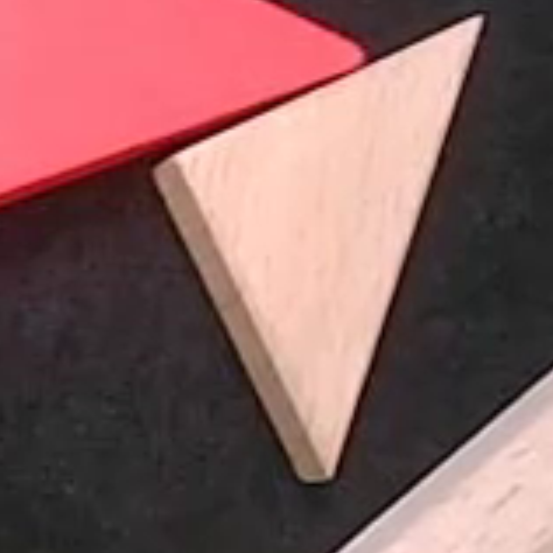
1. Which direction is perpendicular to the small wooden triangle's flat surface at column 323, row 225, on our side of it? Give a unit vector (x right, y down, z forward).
[0.37, -0.11, -0.92]
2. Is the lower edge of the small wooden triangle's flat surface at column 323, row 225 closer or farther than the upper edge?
closer
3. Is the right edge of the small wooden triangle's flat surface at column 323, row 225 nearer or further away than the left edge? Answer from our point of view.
further away
